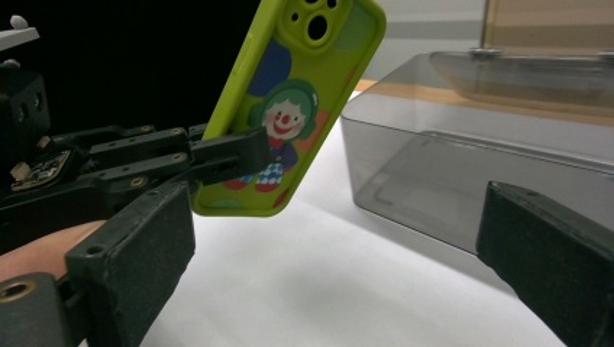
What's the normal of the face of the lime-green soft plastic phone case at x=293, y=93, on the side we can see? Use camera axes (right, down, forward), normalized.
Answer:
(0.52, 0.58, -0.63)
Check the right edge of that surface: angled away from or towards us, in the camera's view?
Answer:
Away from us
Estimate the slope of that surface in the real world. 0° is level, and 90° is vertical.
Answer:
79°
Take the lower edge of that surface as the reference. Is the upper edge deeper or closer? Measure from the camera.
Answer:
Closer
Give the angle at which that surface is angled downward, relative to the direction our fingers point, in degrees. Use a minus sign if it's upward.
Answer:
24
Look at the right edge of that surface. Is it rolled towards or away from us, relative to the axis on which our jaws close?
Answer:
Away from us
